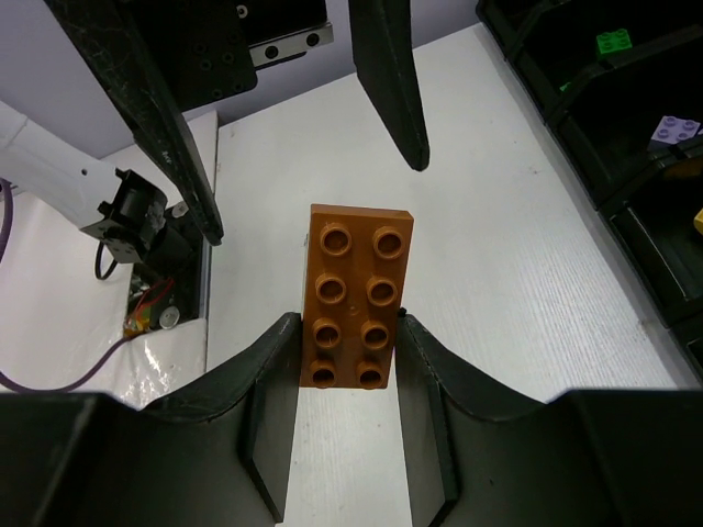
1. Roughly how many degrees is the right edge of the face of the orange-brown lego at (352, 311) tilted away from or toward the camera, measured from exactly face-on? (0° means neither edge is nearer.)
away by 4 deg
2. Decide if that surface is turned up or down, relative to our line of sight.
down
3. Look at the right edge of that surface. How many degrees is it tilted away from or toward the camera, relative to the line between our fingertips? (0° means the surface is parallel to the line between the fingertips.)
away by 4 deg
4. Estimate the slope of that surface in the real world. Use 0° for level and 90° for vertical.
53 deg
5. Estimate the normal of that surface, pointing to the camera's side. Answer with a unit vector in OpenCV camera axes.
x=0.07, y=0.33, z=-0.94
